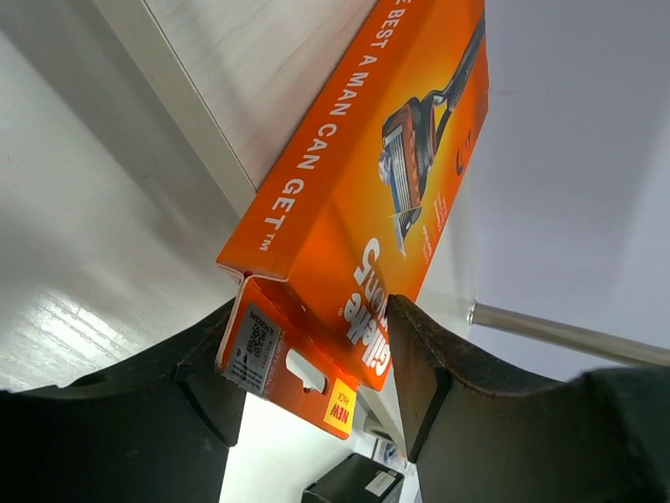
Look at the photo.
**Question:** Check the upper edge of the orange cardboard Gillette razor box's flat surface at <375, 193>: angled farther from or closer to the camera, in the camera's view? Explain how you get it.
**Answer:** Normal (right, down, forward): [0.84, 0.16, -0.52]
Result: closer to the camera

